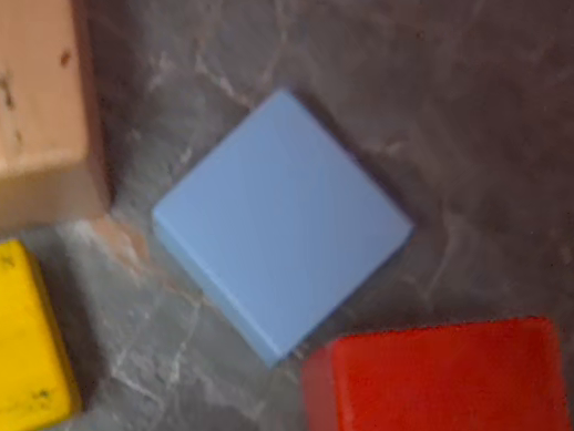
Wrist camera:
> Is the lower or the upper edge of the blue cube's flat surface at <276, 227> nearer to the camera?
lower
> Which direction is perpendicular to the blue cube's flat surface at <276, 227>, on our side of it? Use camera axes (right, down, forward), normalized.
x=0.12, y=-0.26, z=-0.96
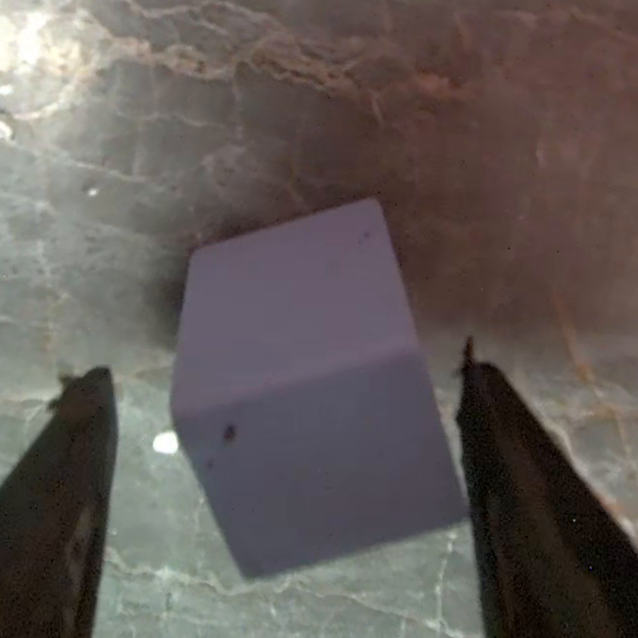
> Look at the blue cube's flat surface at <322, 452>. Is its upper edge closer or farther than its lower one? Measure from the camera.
closer
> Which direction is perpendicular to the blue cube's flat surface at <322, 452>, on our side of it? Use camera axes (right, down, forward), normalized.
x=0.07, y=0.61, z=-0.79
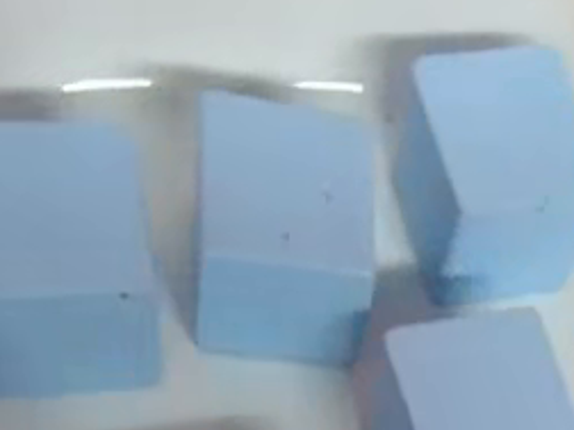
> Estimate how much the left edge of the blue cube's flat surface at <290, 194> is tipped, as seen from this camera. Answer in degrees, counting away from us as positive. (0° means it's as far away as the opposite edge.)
-4
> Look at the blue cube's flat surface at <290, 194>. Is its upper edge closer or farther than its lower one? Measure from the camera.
farther
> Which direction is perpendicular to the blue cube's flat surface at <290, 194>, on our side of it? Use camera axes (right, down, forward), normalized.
x=0.05, y=-0.56, z=-0.83
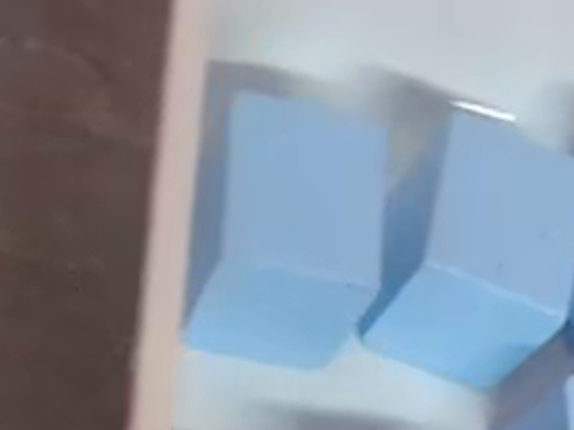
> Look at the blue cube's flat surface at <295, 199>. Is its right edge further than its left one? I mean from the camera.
yes
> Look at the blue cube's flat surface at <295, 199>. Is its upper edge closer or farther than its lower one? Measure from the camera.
farther
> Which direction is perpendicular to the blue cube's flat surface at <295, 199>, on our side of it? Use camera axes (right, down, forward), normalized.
x=0.32, y=-0.47, z=-0.82
